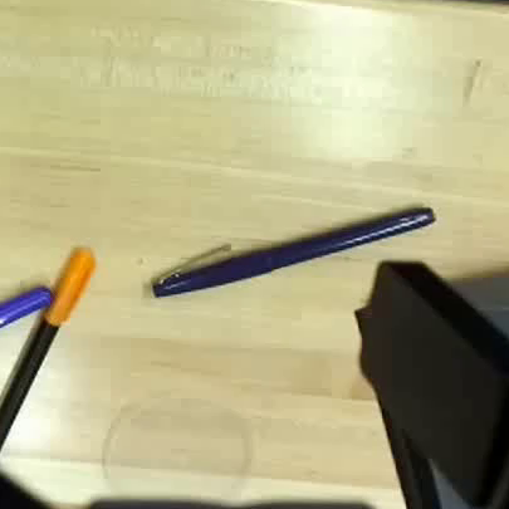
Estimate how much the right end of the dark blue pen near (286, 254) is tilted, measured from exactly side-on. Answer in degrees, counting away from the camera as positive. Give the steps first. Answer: Ends: right (434, 214); left (152, 291)
Axis, left to right (right, down, forward): (0.93, -0.28, 0.24)
Result: 16
